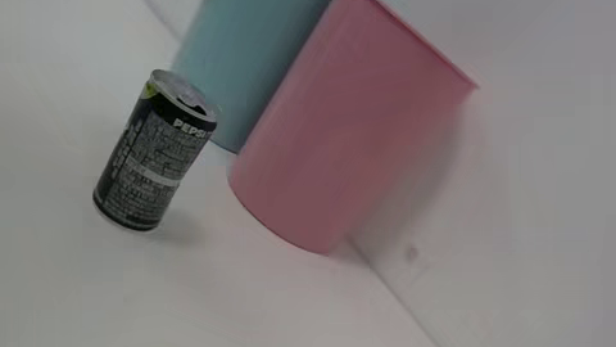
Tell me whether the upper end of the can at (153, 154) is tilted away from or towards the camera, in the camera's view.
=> towards
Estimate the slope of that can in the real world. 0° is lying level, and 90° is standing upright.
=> 88 degrees
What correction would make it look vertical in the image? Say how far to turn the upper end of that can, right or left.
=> turn it 28 degrees left
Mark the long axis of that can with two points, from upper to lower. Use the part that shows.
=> (191, 84) and (117, 223)
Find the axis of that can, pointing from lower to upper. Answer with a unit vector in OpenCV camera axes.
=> x=0.57, y=-0.78, z=-0.25
